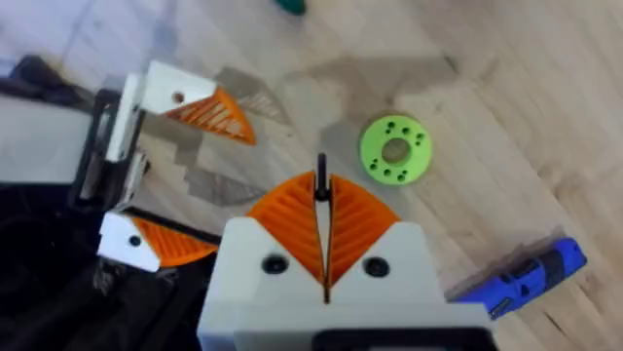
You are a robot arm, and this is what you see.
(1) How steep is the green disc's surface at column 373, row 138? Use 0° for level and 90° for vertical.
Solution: 1°
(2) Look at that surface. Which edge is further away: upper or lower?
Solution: lower
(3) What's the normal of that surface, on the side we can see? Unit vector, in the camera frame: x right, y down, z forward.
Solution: x=-0.07, y=0.32, z=-0.95
